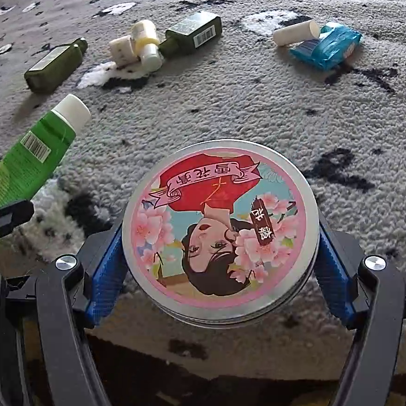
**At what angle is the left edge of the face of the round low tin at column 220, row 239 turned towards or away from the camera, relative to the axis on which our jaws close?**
Away by 10°.

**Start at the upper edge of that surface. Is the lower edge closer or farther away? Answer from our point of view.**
Closer.

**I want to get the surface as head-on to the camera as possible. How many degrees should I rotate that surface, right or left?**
Turn it right by 10°.

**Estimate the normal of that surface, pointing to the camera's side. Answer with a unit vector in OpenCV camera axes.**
x=-0.21, y=-0.45, z=-0.87

